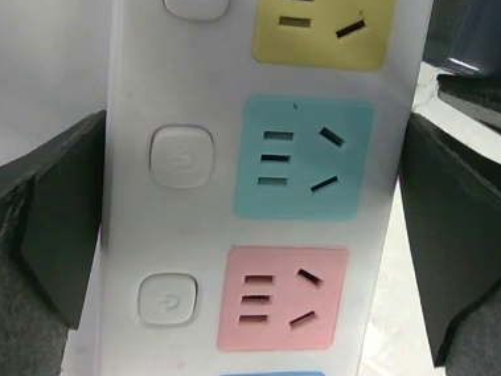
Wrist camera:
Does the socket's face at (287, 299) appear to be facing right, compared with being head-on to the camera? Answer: Yes
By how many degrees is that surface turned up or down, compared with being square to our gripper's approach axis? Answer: 39° up
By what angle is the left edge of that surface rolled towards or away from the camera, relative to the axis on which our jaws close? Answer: 8° towards the camera
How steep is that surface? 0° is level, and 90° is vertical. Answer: 12°
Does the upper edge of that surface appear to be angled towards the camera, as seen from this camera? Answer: Yes
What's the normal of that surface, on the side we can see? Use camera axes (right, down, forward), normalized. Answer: (0.13, 0.41, -0.90)
